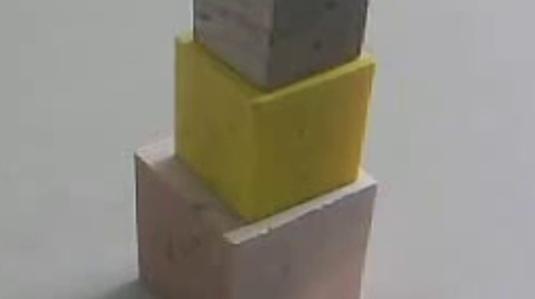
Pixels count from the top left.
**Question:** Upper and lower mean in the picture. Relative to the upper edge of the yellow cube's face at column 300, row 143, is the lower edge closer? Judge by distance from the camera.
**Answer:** no

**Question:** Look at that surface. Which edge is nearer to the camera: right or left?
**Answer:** left

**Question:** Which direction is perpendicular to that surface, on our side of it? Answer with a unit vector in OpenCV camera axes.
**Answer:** [0.57, 0.50, -0.65]

